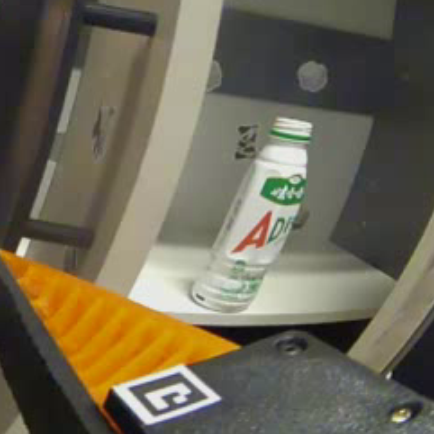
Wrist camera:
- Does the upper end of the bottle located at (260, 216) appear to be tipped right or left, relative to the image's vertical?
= right
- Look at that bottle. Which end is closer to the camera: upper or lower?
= upper
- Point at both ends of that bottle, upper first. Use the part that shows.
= (294, 119) and (214, 310)
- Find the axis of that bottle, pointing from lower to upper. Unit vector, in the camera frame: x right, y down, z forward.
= x=0.30, y=-0.93, z=-0.24
